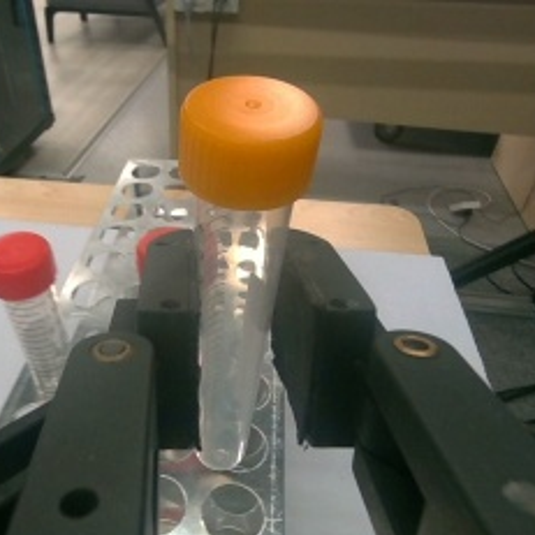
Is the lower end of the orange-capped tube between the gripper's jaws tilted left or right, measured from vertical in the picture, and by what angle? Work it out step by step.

Ends: lower (x=219, y=469); upper (x=252, y=76)
Result: left by 5°

